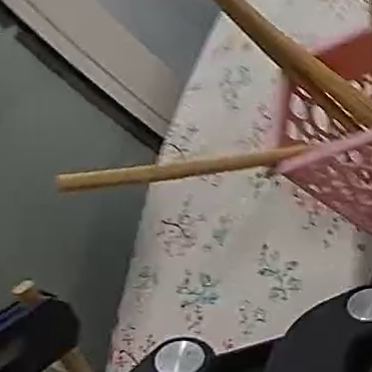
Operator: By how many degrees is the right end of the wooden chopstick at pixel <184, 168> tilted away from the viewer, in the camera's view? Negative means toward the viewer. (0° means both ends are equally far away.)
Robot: 23
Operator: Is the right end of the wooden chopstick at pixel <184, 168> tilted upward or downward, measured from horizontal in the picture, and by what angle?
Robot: 7° up.
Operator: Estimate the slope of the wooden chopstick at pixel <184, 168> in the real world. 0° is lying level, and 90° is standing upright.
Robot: 53°.
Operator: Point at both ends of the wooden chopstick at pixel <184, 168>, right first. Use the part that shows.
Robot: <316, 150> and <55, 183>
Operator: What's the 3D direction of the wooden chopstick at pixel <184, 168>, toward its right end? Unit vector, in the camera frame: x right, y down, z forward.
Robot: [0.92, -0.15, 0.37]
